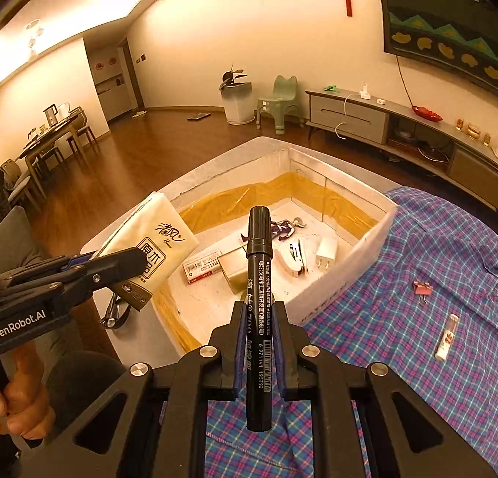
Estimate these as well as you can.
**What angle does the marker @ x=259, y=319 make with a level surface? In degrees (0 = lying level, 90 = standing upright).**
16 degrees

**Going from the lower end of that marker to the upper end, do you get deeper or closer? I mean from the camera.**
deeper

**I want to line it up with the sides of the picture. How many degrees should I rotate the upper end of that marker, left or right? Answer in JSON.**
{"turn": "none", "degrees": 0}

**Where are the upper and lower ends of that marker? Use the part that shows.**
x=260, y=205 and x=258, y=432

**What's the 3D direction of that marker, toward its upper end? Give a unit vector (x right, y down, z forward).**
(0.03, -0.89, 0.46)

